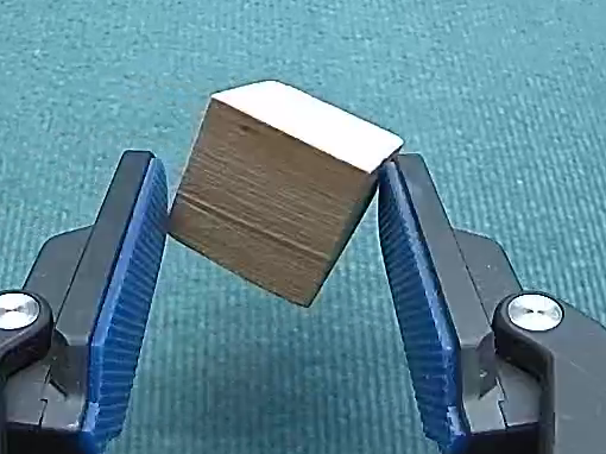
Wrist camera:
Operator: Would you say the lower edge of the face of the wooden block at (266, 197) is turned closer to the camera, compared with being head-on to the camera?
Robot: No.
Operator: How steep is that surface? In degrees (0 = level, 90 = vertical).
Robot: 49 deg.
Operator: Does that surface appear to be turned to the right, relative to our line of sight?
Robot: No.
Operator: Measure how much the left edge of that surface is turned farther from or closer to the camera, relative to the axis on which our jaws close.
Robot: 22 deg farther from the camera.
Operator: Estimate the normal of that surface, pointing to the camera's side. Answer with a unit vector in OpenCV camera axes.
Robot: [-0.31, 0.30, -0.90]
